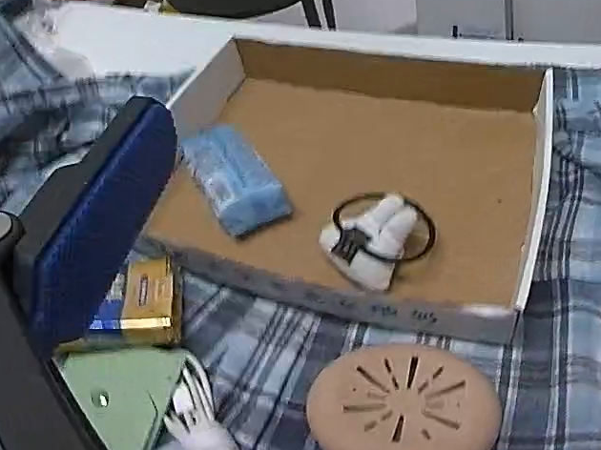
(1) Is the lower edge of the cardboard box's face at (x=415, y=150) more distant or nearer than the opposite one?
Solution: nearer
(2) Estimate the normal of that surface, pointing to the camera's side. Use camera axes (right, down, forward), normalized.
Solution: x=-0.17, y=-0.60, z=-0.78
